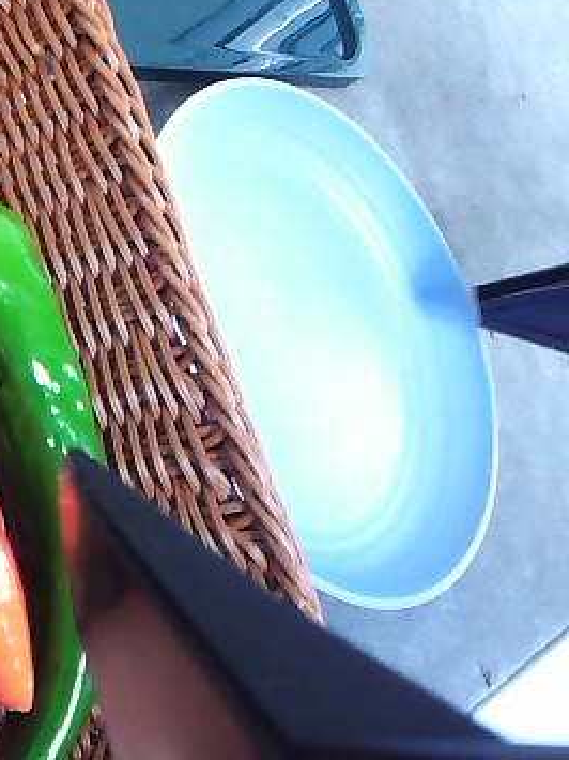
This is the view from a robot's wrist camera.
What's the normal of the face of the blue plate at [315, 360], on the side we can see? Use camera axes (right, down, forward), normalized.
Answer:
(0.77, -0.22, -0.60)
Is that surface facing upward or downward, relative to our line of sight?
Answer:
Upward.
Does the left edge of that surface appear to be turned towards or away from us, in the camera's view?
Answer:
Towards us.
